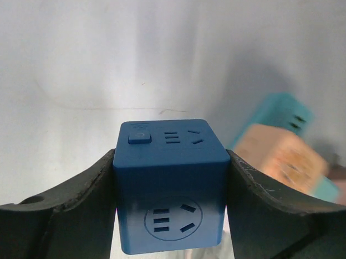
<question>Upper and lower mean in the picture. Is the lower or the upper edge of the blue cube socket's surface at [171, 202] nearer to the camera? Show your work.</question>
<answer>Normal (right, down, forward): x=0.12, y=0.30, z=-0.94
Result: The upper edge.</answer>
